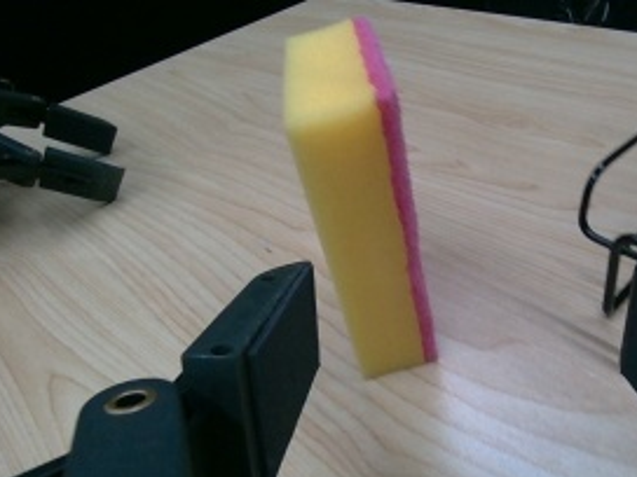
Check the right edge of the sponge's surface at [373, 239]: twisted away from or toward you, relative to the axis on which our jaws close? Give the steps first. Normal (right, down, forward): x=0.02, y=0.61, z=-0.79
Line between the fingertips: x=0.98, y=0.00, z=-0.21
Result: away from me
